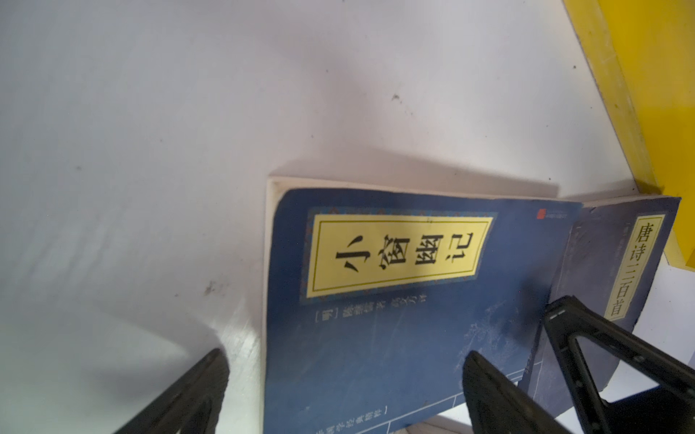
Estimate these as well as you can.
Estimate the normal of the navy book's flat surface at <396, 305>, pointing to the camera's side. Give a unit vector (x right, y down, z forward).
[0.38, 0.25, -0.89]
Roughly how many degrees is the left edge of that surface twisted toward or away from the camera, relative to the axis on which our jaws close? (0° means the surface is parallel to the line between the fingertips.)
22° toward.
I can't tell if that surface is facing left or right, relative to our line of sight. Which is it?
Right.
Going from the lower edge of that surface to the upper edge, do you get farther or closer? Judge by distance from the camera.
Closer.
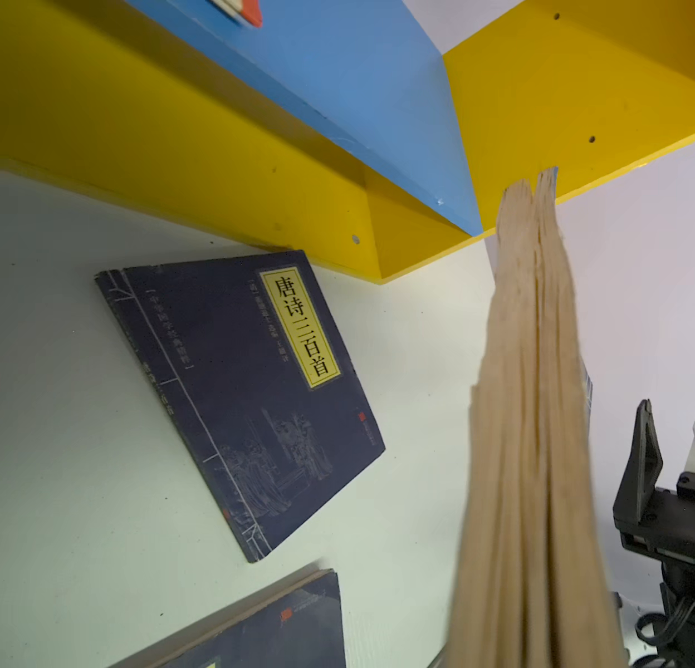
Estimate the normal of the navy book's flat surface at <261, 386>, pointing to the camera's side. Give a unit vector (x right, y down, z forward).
[0.66, -0.27, -0.70]
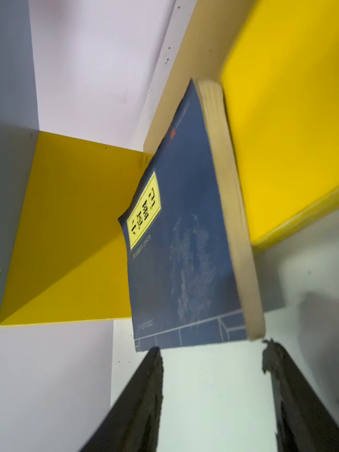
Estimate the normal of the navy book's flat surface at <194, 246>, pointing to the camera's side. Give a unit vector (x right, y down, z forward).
[-0.93, 0.01, -0.36]
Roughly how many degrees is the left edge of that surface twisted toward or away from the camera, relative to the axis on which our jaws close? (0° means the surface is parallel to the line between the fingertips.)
59° away.
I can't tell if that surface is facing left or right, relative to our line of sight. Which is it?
Left.
